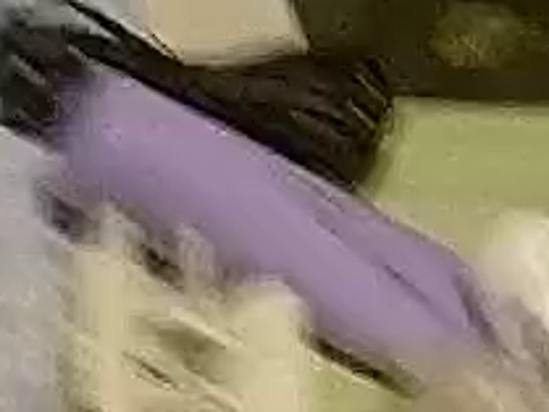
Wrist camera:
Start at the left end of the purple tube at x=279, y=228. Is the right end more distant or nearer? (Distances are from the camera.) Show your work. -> Ends: right x=489, y=350; left x=68, y=107
Axis, left to right (right, down, forward): x=0.83, y=0.47, z=0.29
Result: more distant
